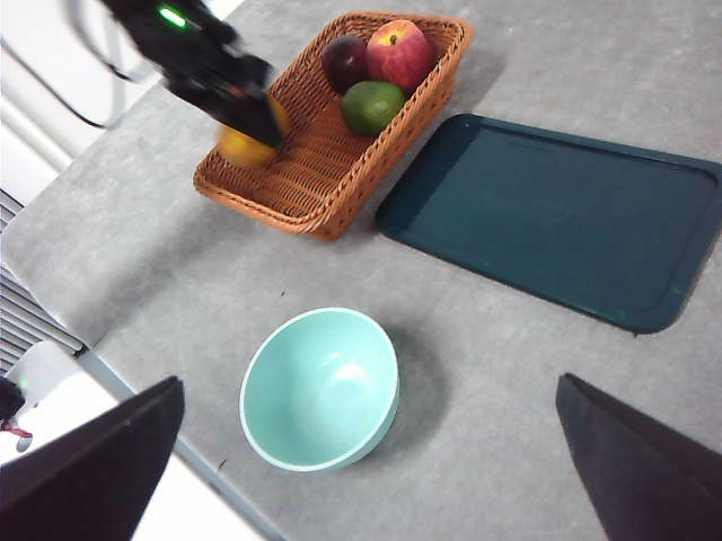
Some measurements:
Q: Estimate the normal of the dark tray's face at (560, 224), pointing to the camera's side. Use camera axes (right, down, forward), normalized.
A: x=-0.34, y=-0.54, z=-0.77
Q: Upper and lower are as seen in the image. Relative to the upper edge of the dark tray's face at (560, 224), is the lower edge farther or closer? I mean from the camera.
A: Closer
